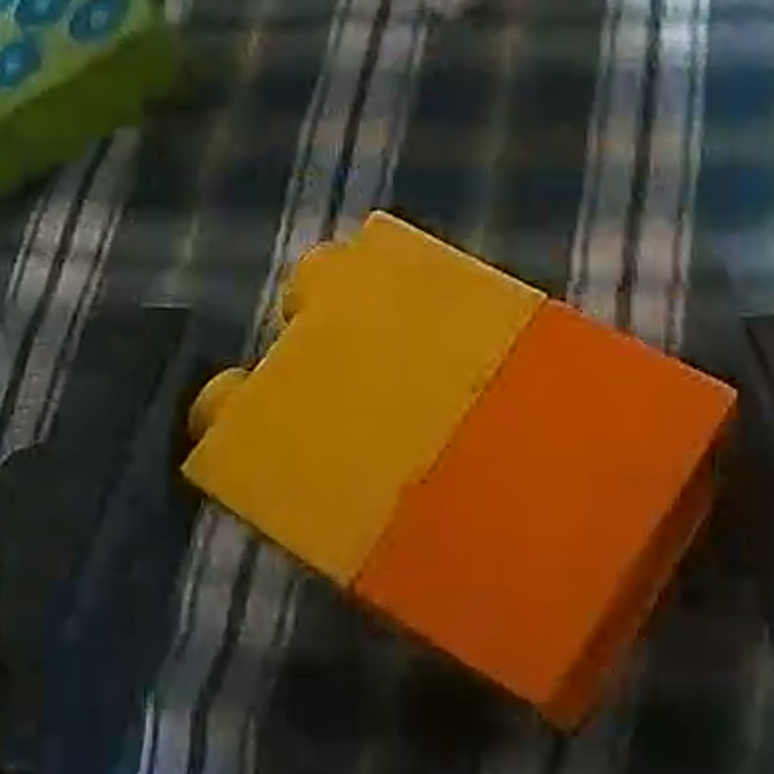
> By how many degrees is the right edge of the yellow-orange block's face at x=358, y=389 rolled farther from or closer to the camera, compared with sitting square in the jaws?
11° closer to the camera
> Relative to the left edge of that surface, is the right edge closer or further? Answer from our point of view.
closer
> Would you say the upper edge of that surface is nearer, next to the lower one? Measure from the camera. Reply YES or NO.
NO
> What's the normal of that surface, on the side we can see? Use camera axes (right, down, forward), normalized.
x=-0.24, y=-0.34, z=-0.91
